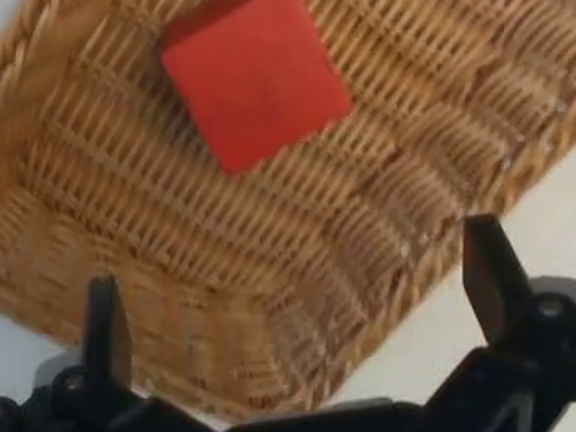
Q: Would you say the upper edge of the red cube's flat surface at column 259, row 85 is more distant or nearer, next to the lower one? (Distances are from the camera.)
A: nearer
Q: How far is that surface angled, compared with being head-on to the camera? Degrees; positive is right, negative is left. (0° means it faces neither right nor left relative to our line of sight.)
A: -1
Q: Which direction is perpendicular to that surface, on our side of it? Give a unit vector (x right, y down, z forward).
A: (0.01, 0.52, -0.86)
